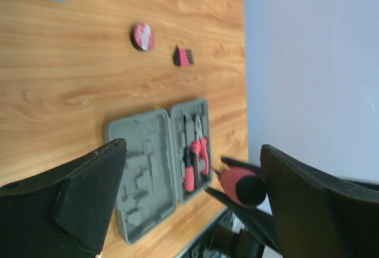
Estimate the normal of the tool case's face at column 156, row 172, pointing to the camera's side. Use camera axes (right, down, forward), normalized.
(0.73, 0.04, -0.68)
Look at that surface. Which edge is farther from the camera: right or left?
the right edge
